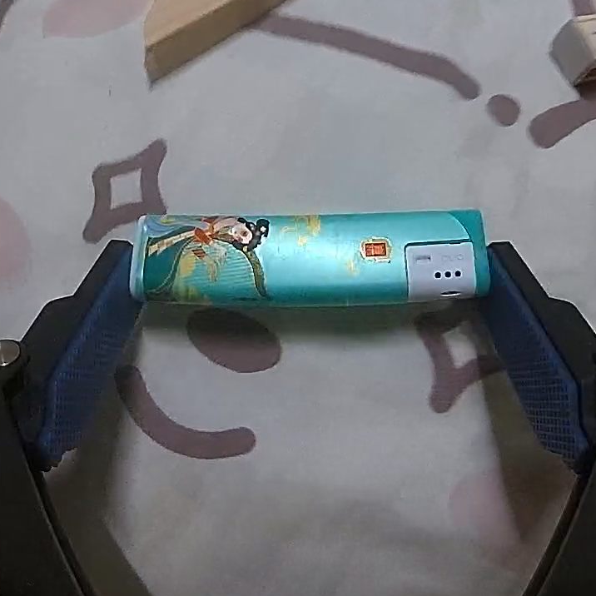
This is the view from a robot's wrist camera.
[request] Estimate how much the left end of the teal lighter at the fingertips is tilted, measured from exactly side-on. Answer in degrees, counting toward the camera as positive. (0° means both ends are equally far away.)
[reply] -1
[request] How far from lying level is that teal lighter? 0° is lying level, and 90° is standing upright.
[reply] 1 degree
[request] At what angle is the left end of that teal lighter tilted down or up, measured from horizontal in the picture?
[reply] 0 degrees
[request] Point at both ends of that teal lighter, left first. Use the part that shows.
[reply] (130, 255) and (489, 255)
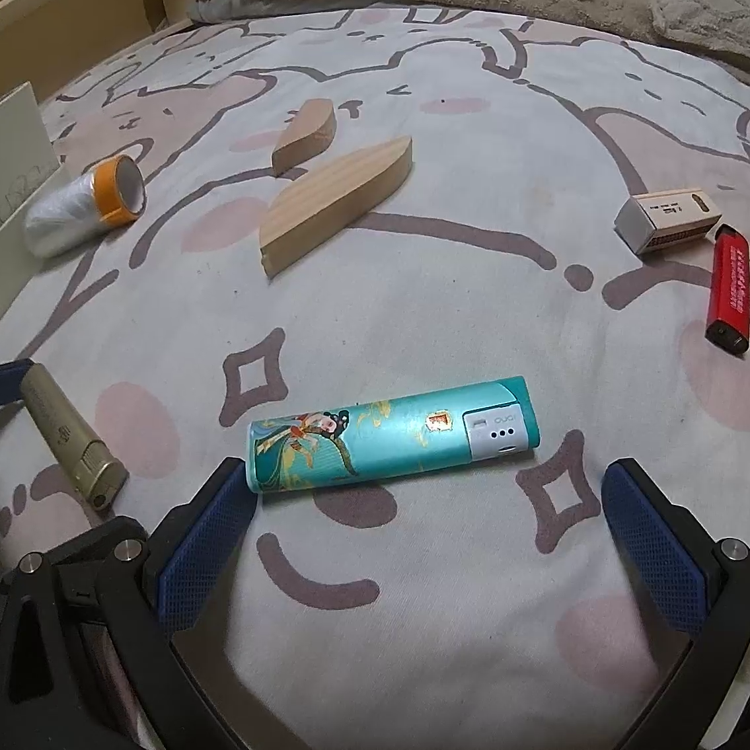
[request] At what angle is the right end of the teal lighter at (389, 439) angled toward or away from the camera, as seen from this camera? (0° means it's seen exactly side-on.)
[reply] toward the camera by 3 degrees
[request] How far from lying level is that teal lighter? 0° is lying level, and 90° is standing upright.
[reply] 0 degrees
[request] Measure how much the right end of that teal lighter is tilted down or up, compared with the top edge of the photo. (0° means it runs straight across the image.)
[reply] up by 11 degrees
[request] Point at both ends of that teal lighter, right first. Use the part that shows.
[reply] (534, 408) and (244, 463)
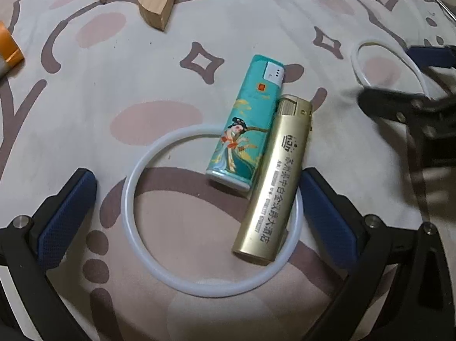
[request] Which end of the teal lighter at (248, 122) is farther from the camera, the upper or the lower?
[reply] the upper end
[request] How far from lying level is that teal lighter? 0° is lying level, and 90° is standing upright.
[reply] 1 degree
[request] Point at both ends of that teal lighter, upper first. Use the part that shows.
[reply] (269, 58) and (224, 185)
